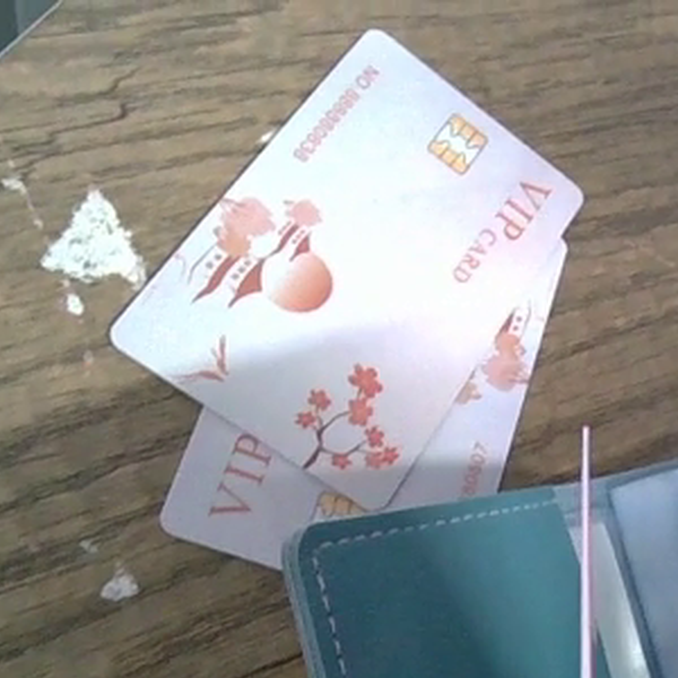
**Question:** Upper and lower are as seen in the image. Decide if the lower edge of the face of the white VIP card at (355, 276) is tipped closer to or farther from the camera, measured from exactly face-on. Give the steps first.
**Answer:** Normal (right, down, forward): x=0.16, y=-0.38, z=-0.91
Result: closer

